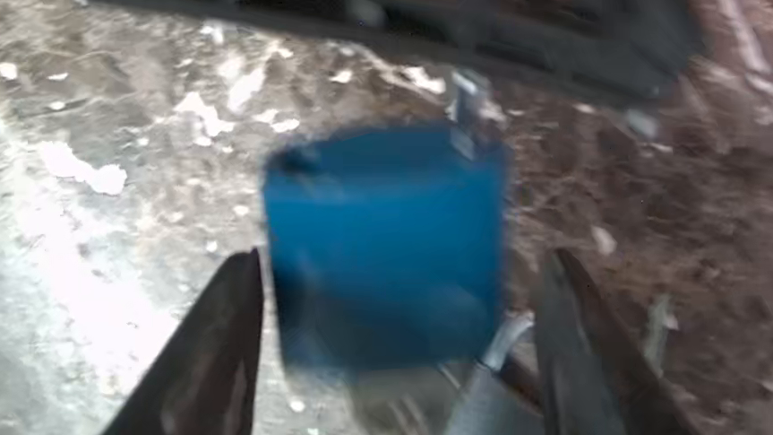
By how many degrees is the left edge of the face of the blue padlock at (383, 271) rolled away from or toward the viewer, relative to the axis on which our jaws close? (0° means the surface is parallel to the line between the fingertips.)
Toward by 3°
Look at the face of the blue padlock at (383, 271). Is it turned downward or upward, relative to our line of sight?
Down
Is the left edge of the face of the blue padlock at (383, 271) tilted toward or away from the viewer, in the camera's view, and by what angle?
Toward by 4°
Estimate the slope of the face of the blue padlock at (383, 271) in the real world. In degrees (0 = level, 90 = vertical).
25°
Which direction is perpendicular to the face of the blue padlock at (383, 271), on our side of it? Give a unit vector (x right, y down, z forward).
(0.06, 0.52, -0.85)
